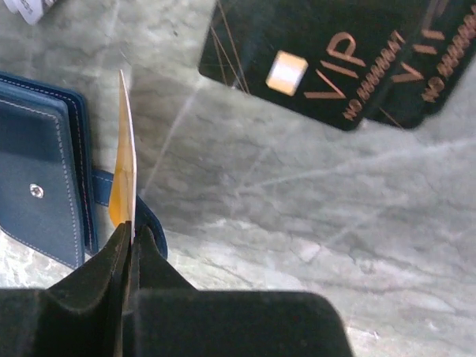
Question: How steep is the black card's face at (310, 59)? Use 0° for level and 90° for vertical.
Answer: 0 degrees.

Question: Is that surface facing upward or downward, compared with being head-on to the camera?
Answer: Down.

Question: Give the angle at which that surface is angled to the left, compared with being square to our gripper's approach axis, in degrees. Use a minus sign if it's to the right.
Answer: 29

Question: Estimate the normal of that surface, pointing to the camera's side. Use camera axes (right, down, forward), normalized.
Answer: x=-0.28, y=0.52, z=-0.81

